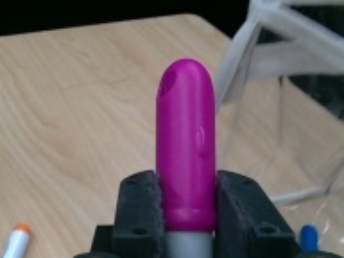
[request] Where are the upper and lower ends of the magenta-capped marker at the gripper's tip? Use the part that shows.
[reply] x=186, y=59 and x=188, y=230
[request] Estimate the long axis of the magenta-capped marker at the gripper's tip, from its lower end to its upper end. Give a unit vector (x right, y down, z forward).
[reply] x=-0.01, y=-0.94, z=0.35
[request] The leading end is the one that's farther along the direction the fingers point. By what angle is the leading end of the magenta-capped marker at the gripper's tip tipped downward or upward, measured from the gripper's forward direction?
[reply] Up by 58°.
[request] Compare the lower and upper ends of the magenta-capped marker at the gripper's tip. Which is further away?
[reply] Upper.
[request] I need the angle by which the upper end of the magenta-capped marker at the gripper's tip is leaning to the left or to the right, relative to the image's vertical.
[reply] Left by 1°.
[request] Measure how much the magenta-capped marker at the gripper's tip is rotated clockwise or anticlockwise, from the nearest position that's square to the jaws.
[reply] 0°.
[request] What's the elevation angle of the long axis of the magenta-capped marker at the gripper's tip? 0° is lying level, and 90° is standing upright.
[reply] 31°.
